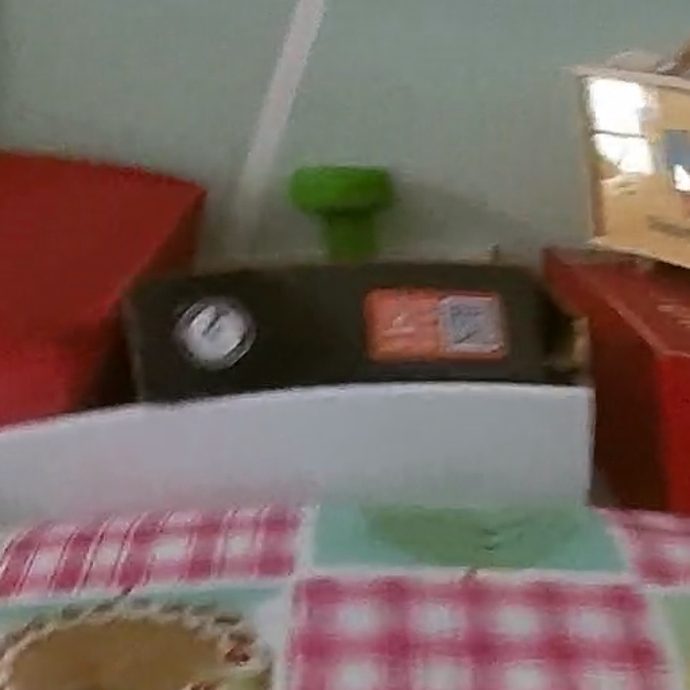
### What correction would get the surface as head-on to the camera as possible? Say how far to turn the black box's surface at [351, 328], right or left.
Turn it 5 degrees left.

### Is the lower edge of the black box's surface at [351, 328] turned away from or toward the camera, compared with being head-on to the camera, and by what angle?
4 degrees toward.

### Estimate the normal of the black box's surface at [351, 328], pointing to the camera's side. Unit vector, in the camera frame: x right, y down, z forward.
[0.08, -0.04, -1.00]

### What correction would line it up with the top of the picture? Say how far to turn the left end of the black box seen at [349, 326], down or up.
Turn it 2 degrees up.

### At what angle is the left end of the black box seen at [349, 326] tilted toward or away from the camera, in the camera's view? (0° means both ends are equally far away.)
5 degrees toward.

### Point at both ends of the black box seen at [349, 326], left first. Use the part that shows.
[124, 349] and [573, 330]

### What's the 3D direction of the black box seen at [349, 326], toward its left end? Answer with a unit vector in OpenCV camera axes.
[-0.99, 0.09, -0.08]

